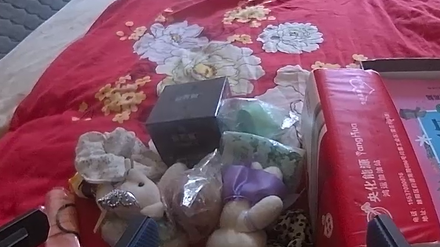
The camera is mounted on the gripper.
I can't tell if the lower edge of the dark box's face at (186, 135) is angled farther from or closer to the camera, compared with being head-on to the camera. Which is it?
Farther.
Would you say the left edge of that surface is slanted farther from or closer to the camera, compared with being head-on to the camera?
Farther.
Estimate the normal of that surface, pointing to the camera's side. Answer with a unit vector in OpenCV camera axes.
x=-0.18, y=0.56, z=-0.81
